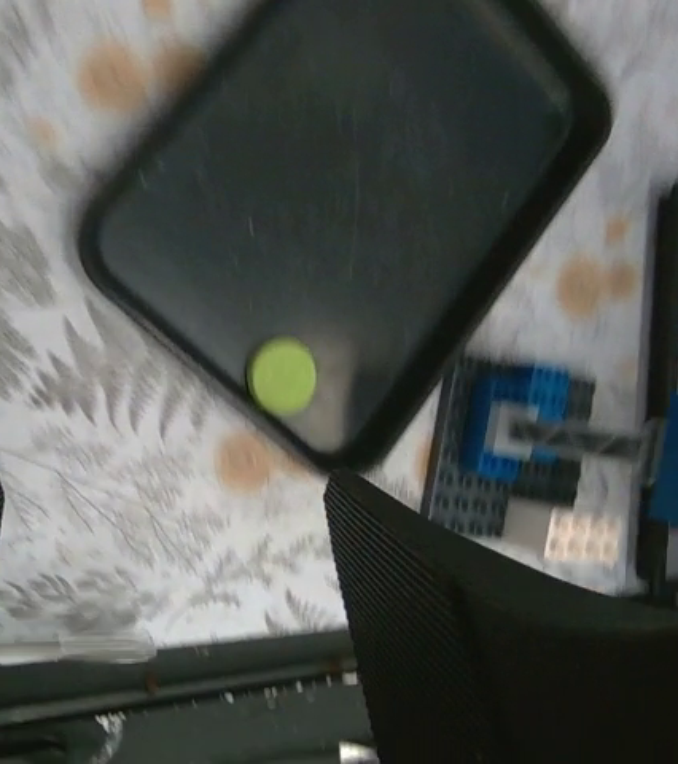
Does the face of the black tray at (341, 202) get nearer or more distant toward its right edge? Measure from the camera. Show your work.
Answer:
Normal (right, down, forward): [0.51, 0.06, -0.86]
Result: more distant
